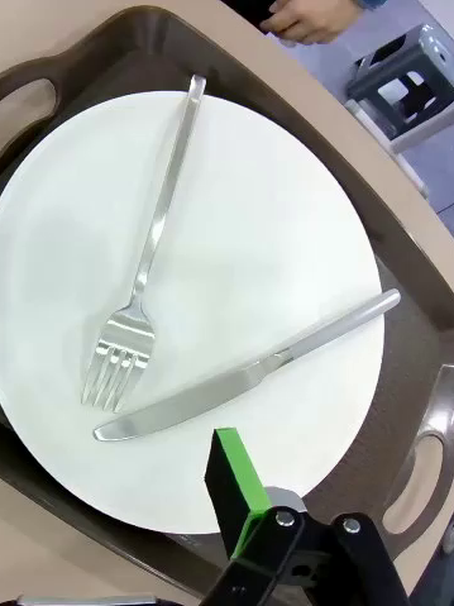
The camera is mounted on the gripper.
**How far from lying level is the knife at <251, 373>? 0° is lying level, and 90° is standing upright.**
4°

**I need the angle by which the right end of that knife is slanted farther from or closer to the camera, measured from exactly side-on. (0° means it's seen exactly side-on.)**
28° farther from the camera

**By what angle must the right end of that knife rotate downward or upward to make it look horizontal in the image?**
Turn it 27° downward

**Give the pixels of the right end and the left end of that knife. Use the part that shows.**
<398, 292> and <98, 444>

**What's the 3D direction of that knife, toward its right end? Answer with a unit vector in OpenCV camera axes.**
x=0.83, y=-0.35, z=0.43

